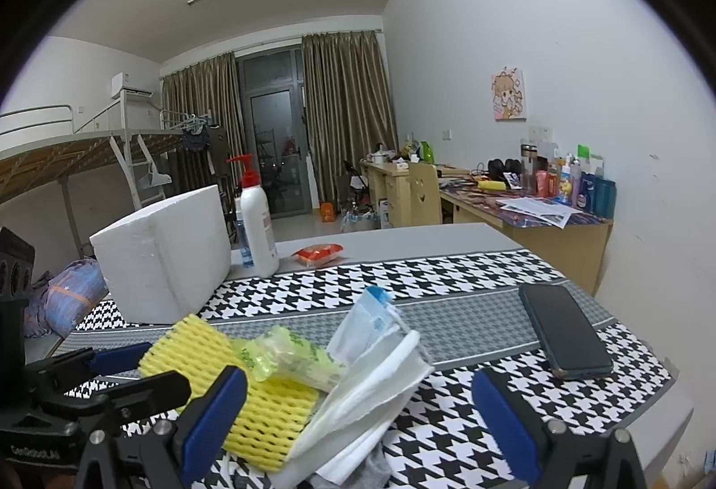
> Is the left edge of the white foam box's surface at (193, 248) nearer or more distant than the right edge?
nearer
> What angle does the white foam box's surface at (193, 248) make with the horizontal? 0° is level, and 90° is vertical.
88 degrees
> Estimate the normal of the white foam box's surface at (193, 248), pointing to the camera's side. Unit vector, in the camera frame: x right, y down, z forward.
(1.00, -0.05, -0.07)
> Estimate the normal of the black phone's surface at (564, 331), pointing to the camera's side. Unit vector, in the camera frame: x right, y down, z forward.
(-0.09, -0.93, -0.34)
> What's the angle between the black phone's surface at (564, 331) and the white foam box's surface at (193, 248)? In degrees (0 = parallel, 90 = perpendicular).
89 degrees
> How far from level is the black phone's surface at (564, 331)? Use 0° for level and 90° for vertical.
0 degrees
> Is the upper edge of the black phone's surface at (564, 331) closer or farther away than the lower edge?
farther away
